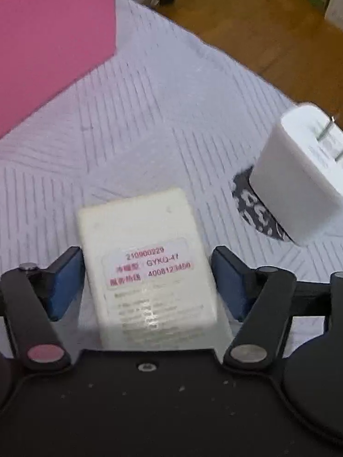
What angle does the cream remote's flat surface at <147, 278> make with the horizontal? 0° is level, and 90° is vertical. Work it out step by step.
Normal (right, down, forward): x=0.04, y=-0.22, z=-0.98
Up: x=0.08, y=-0.38, z=-0.92
Result: 10 deg

